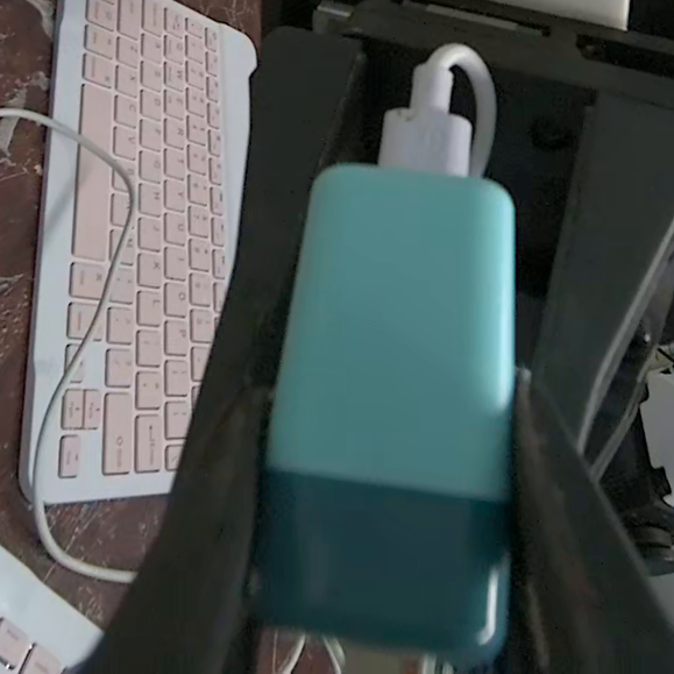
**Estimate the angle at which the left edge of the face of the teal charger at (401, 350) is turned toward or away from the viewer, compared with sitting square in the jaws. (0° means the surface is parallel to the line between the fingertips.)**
away from the viewer by 4 degrees

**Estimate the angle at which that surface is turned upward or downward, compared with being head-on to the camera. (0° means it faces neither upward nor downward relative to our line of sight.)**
upward by 8 degrees

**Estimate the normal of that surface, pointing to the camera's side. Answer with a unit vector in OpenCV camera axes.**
x=-0.12, y=-0.15, z=-0.98

